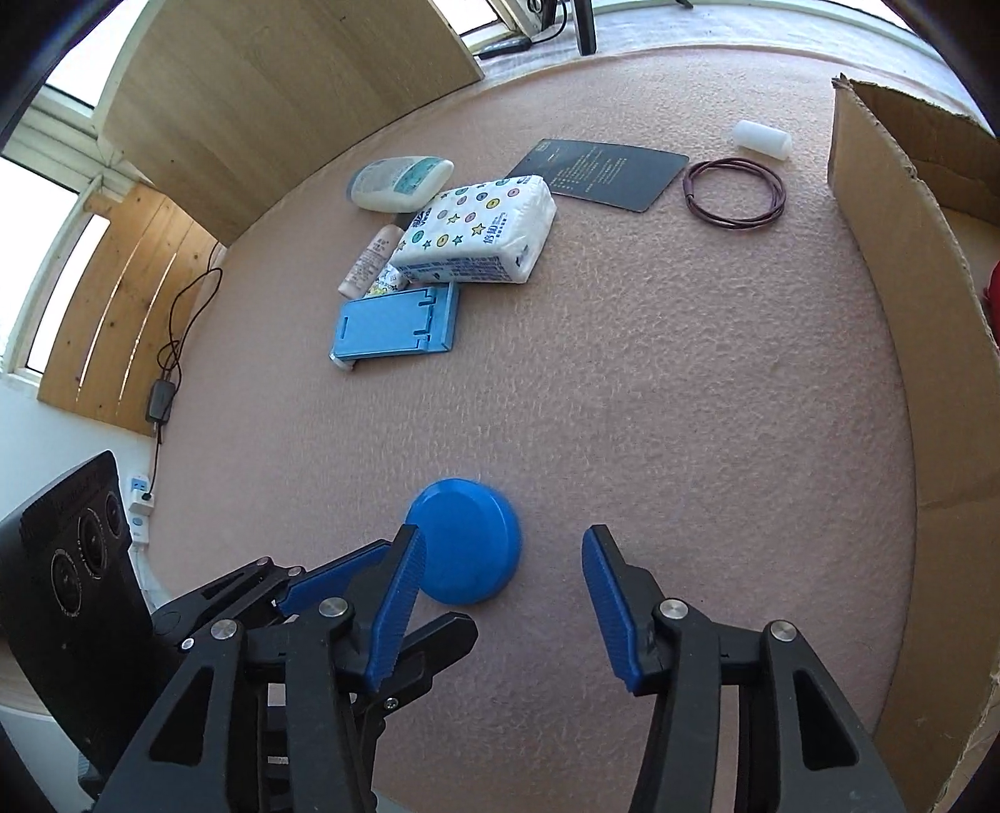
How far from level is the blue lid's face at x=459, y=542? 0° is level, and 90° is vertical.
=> 1°.
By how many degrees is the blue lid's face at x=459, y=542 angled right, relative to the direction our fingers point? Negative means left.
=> -29
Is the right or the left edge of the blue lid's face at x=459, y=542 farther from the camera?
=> Left.
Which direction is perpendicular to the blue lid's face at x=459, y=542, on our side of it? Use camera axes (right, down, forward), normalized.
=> x=-0.44, y=-0.29, z=-0.85
